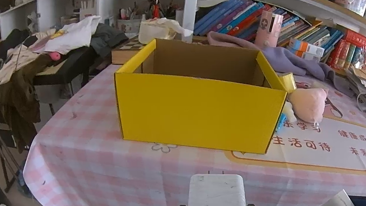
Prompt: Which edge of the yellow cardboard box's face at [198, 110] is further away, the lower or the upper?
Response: lower

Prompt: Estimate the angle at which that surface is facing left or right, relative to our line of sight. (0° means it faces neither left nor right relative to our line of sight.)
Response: 5° left

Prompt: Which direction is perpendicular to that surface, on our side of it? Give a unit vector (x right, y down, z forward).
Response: [-0.13, 0.49, -0.86]

